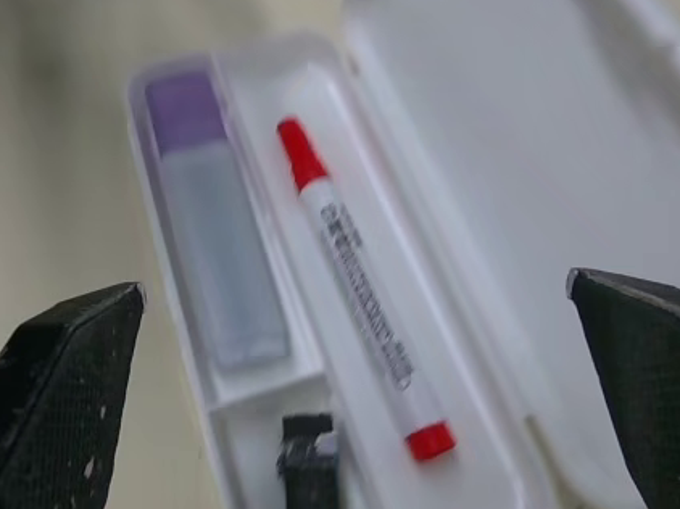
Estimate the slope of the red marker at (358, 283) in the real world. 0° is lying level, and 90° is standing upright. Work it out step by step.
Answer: Ends: upper (285, 119); lower (436, 457)
Axis, lower to upper (right, down, forward): (-0.38, -0.88, 0.29)
Up: (0.05, -0.45, -0.89)
Result: 7 degrees
